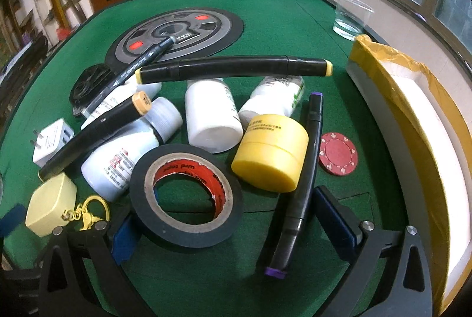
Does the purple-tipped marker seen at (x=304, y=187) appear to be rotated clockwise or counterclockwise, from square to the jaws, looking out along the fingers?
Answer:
clockwise
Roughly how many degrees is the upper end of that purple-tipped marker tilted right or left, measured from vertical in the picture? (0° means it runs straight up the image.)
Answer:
right by 14°
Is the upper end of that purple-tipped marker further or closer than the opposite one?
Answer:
further
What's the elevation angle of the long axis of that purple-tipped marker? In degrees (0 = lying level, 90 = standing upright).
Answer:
2°
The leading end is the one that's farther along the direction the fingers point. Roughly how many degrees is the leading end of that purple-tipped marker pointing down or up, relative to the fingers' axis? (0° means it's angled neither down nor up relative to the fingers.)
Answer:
up by 44°
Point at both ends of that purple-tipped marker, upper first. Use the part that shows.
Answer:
(x=319, y=92) and (x=273, y=277)
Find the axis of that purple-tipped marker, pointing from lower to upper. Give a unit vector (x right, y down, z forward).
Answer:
x=0.36, y=-0.86, z=0.36
